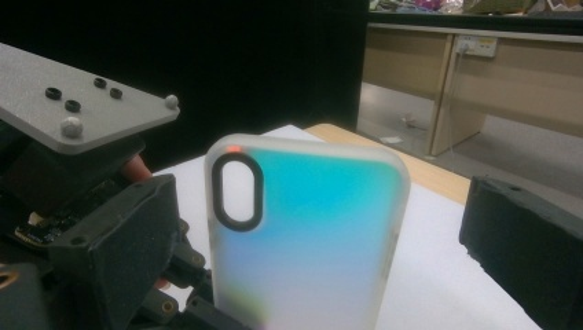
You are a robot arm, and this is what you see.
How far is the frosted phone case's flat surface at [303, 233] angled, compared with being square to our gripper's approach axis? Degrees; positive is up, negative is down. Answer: -6
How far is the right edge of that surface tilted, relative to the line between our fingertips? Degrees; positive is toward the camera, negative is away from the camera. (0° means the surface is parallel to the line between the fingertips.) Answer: 8
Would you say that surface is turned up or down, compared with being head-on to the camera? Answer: down
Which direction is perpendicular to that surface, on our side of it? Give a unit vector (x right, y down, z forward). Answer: [-0.14, 0.39, -0.91]
